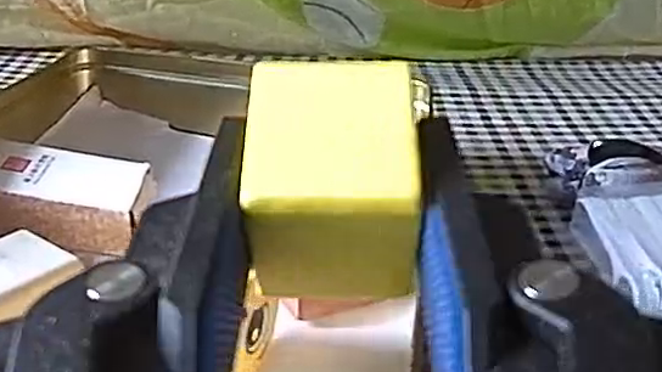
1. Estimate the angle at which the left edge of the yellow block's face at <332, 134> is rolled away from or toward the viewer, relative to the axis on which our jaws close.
away by 2 degrees
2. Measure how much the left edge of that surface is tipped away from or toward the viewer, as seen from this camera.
away by 2 degrees
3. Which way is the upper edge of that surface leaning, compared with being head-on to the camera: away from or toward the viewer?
away
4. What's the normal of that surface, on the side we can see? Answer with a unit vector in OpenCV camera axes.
[-0.03, -0.55, -0.83]
